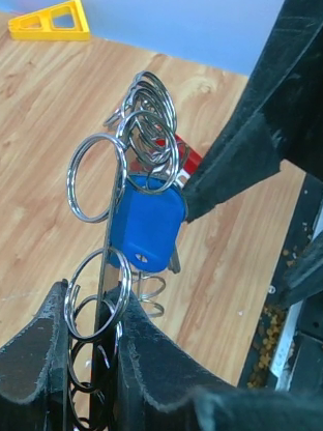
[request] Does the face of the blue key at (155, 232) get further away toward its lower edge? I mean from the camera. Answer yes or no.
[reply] Yes
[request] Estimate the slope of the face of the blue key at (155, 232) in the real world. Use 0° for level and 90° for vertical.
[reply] 64 degrees
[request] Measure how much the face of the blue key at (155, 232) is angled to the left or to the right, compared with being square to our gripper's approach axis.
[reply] 30 degrees right
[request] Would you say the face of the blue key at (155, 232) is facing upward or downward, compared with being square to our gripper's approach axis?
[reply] Up
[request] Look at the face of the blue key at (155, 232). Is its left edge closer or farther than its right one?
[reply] Closer
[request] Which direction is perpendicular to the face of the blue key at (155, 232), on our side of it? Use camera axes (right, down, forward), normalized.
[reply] x=0.57, y=0.36, z=-0.74
